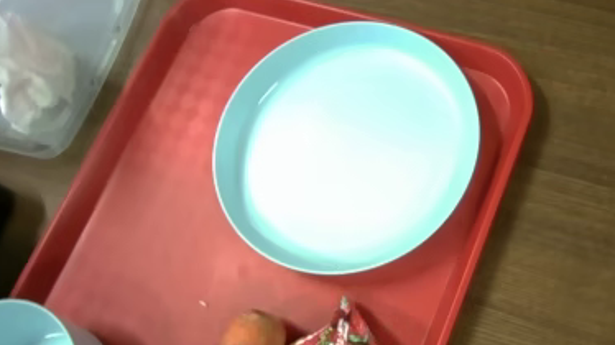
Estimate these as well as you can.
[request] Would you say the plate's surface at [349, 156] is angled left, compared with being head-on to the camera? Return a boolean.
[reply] True
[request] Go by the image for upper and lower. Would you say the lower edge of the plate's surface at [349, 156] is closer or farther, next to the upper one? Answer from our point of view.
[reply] Closer
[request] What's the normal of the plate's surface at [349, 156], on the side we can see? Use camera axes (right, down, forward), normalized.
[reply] x=-0.36, y=-0.37, z=-0.86
